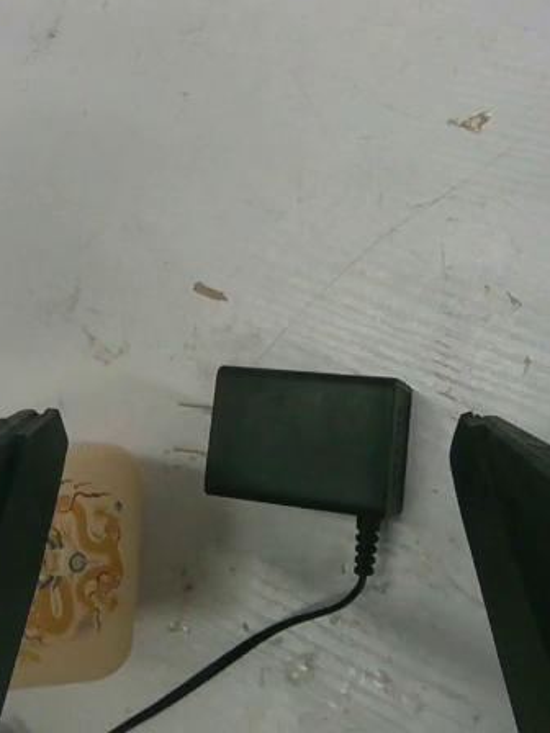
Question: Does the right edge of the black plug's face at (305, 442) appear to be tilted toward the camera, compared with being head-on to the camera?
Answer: Yes

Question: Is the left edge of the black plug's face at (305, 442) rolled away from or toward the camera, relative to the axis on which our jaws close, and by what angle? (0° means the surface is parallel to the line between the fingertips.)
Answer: 19° away

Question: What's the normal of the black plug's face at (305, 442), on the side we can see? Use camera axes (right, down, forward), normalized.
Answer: (-0.32, -0.12, -0.94)

